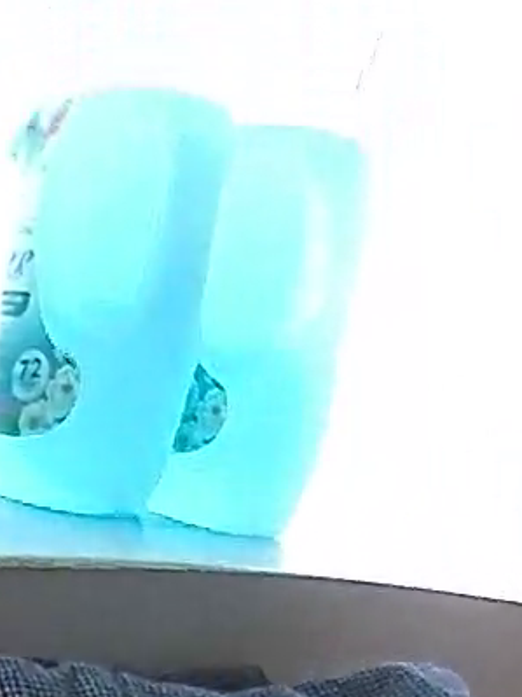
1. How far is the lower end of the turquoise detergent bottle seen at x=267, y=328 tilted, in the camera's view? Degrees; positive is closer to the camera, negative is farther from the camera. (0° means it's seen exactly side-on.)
0
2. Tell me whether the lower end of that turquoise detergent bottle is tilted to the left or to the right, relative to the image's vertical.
To the left
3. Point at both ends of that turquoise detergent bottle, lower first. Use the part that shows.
x=230, y=533 and x=305, y=126
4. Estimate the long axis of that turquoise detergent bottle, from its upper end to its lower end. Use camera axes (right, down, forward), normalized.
x=-0.17, y=0.98, z=0.01
